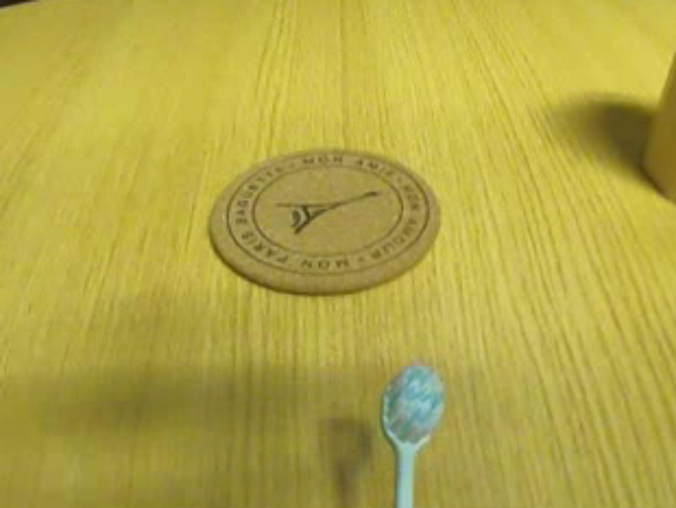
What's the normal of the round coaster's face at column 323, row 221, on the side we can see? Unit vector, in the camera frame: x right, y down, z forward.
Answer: [0.00, -0.72, -0.70]
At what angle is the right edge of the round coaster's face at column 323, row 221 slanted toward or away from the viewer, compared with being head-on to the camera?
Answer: Toward by 1 deg
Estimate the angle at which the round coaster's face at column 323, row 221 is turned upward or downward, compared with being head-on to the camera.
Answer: Up by 49 deg
